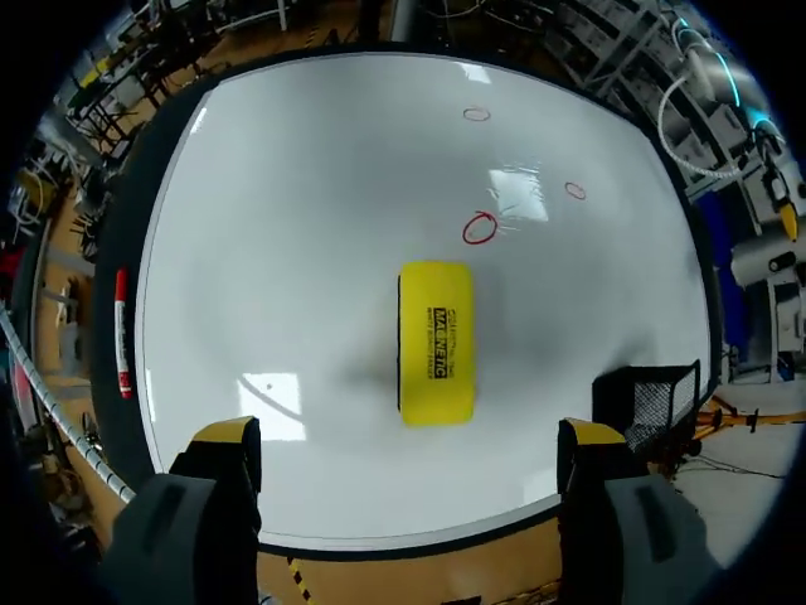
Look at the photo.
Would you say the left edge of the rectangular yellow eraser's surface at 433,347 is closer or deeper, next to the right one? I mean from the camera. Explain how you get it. Normal (right, down, forward): (0.08, -0.18, -0.98)
Result: Closer.
